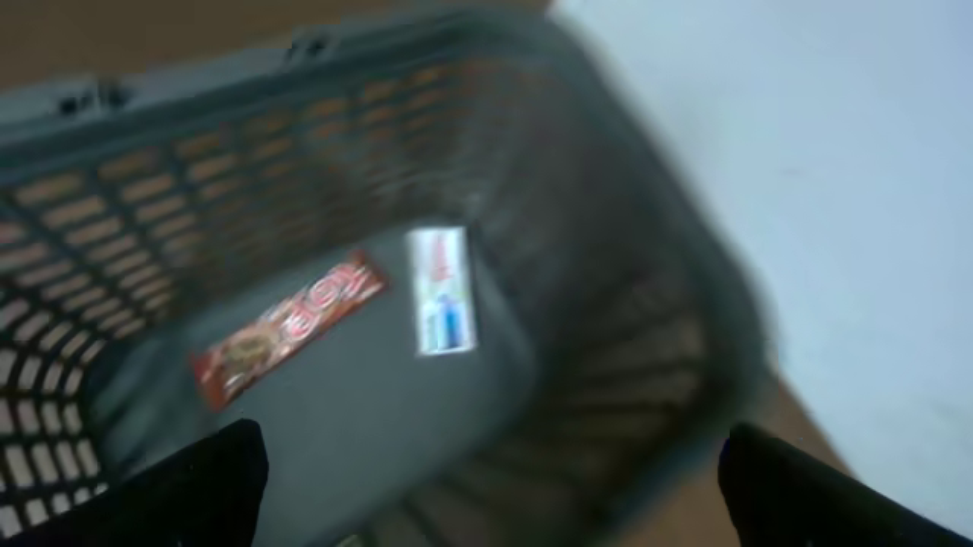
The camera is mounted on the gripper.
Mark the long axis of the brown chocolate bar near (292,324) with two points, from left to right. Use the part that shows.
(198,390) and (375,266)
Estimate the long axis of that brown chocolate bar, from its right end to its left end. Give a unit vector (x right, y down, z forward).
(-0.73, 0.57, -0.37)
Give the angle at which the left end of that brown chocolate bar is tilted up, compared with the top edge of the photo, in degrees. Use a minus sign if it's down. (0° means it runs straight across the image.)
-35
